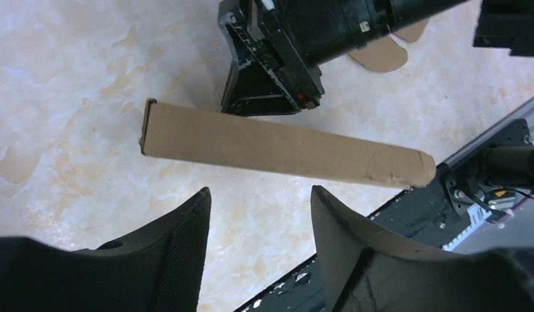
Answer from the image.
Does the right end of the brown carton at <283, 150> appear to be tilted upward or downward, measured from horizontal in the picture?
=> downward
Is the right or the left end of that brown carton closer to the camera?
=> the left end
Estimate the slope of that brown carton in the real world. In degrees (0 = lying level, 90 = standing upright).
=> 2°
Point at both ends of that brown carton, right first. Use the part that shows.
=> <434, 174> and <142, 128>
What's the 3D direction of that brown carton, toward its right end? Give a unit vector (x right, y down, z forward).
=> x=0.93, y=0.14, z=0.33
